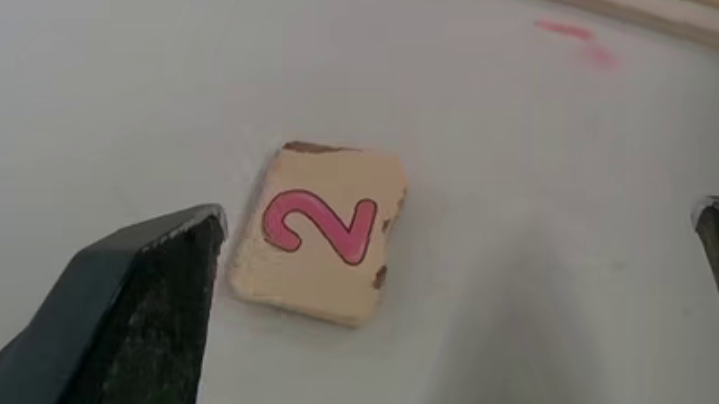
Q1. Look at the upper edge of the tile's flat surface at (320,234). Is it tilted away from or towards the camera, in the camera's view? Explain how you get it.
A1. Normal (right, down, forward): x=-0.07, y=-0.49, z=-0.87
Result: Away from the camera

